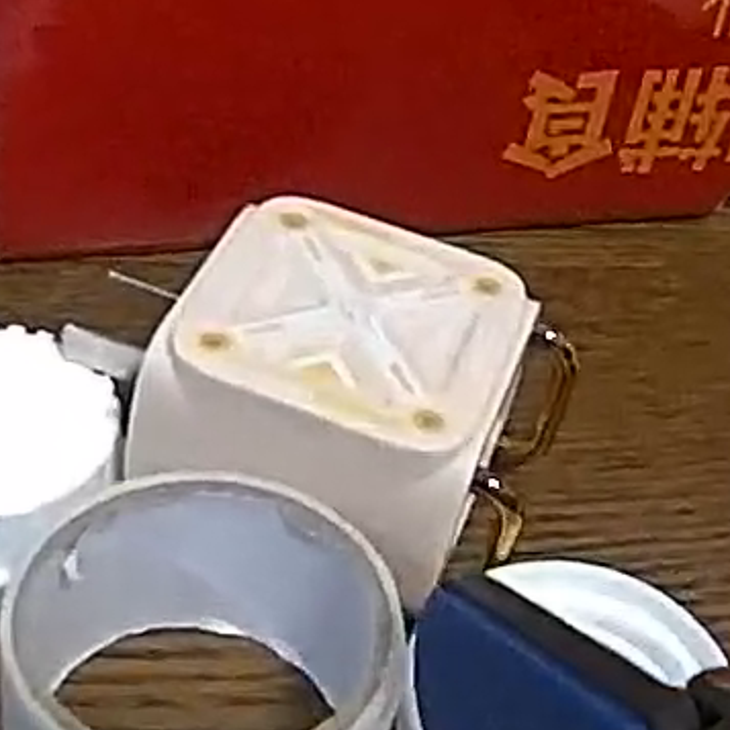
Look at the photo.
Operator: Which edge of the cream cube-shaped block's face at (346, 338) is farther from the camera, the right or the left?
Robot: Right.
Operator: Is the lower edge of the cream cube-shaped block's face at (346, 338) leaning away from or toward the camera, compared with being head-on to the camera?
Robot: Toward.
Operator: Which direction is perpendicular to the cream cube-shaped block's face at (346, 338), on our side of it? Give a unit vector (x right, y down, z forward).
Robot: (0.17, -0.72, -0.67)
